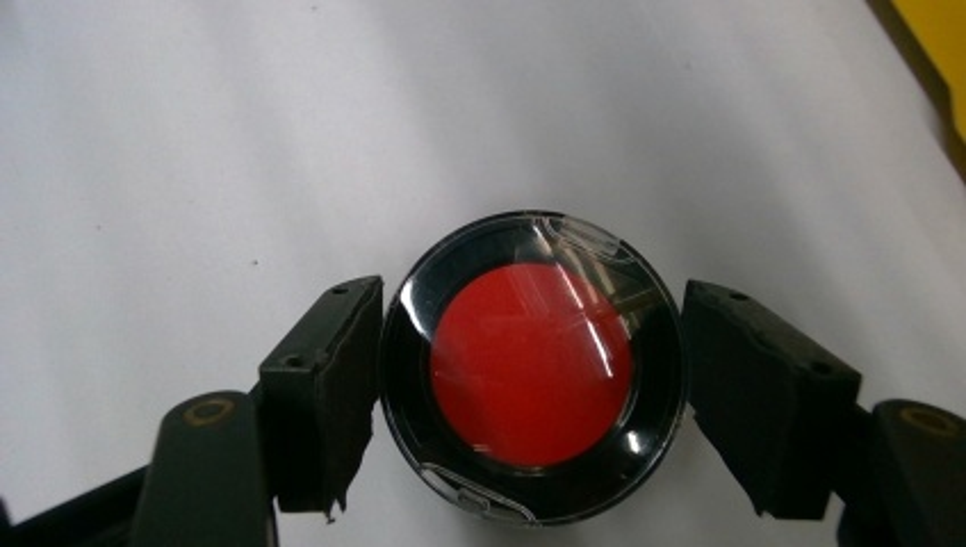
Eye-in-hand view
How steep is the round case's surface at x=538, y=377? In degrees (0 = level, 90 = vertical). 5 deg
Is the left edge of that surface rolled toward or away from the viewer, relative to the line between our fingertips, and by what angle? 0 deg
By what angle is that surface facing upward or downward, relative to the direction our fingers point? 23 deg upward
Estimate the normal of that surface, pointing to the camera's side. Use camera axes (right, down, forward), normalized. (0.02, -0.09, -1.00)
